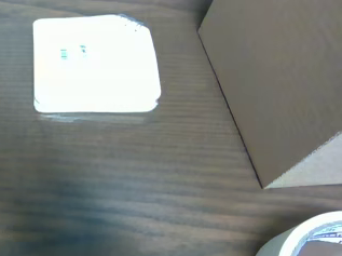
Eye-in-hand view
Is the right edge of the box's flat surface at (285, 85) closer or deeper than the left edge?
Closer
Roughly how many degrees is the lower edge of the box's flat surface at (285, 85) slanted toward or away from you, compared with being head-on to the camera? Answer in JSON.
{"direction": "away", "degrees": 2}
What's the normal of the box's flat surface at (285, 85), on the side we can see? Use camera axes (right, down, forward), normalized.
(-0.92, 0.06, -0.38)
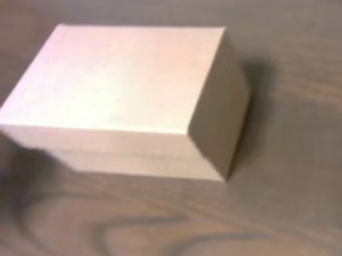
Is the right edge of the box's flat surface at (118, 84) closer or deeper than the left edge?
Closer
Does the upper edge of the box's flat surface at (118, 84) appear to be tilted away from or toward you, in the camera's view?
Away
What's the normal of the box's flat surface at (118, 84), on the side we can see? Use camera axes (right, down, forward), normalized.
(-0.45, -0.56, -0.70)
